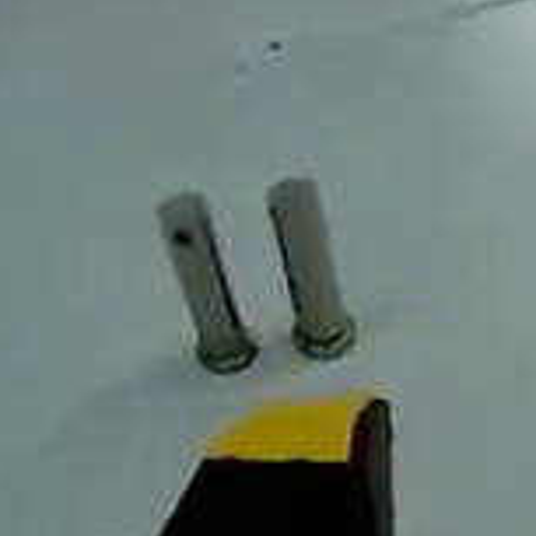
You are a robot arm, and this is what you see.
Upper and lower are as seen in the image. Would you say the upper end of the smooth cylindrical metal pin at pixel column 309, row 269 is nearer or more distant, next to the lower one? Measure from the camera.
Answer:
nearer
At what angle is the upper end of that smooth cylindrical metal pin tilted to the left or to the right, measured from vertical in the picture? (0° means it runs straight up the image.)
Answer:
to the left by 12°
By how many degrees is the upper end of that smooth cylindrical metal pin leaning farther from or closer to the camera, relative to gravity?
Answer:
farther from the camera by 2°
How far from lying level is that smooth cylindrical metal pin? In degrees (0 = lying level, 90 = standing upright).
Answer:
88°
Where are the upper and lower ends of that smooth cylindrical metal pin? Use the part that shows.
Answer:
column 291, row 179 and column 331, row 358
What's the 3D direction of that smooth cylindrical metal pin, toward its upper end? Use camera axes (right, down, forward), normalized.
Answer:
(-0.19, -0.81, -0.55)
